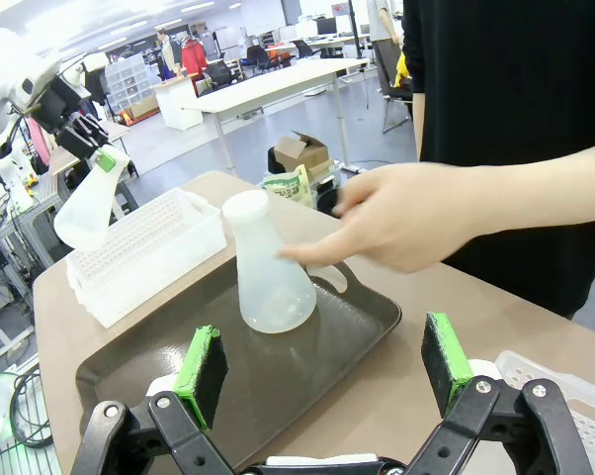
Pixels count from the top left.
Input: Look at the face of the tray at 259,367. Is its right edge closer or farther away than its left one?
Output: Closer.
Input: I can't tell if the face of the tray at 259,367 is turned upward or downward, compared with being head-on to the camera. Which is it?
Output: Upward.
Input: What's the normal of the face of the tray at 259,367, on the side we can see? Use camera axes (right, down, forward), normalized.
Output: x=-0.22, y=-0.80, z=-0.56
